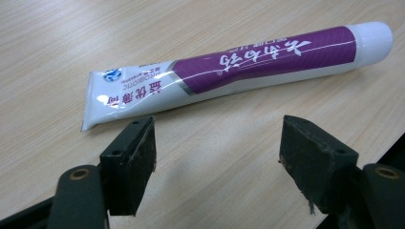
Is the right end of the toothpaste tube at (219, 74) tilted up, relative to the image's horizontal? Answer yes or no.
Yes

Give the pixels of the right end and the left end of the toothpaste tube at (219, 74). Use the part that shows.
(392, 40) and (74, 104)

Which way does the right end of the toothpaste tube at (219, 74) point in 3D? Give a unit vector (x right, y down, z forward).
(0.98, -0.18, -0.10)

